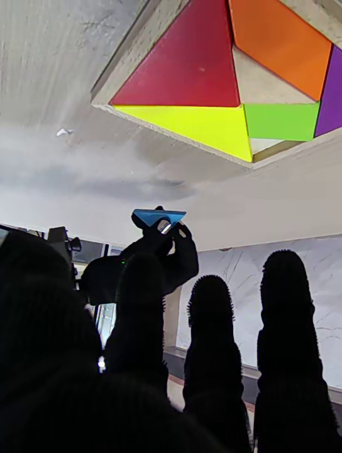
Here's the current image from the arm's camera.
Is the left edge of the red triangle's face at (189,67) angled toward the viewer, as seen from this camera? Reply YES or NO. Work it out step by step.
Normal (right, down, forward): [-0.14, 0.97, -0.22]
Result: NO
